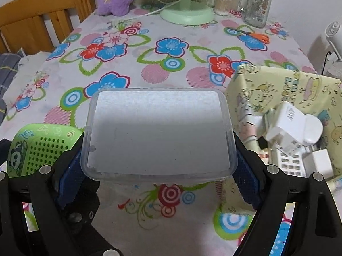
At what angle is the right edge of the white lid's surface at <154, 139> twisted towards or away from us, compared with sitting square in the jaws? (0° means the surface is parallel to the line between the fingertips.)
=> 0 deg
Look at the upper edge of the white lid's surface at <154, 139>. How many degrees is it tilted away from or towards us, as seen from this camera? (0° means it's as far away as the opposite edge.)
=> 16 deg away from us
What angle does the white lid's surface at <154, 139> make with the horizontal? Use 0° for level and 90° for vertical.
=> 11 deg
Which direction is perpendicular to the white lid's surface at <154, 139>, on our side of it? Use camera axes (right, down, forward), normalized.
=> [0.06, -0.34, -0.94]
